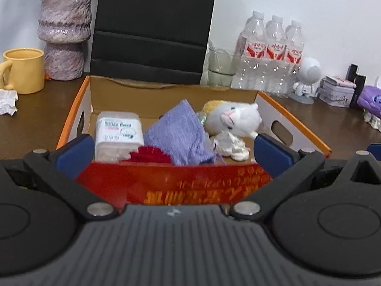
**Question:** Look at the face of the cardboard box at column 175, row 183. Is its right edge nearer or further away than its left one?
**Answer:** Further away.

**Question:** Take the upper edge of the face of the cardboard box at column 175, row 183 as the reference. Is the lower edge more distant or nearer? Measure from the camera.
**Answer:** More distant.

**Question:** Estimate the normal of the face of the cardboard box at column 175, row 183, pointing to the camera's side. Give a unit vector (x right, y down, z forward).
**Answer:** [0.22, 0.61, -0.76]

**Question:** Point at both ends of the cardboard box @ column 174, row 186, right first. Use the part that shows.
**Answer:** column 271, row 181 and column 76, row 178

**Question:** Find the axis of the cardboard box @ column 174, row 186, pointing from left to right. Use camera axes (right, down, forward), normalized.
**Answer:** [0.95, 0.05, 0.32]

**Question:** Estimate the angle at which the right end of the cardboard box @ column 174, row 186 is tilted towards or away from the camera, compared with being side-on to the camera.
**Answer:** Away by 18°.

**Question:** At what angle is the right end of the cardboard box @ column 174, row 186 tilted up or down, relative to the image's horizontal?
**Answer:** Down by 1°.

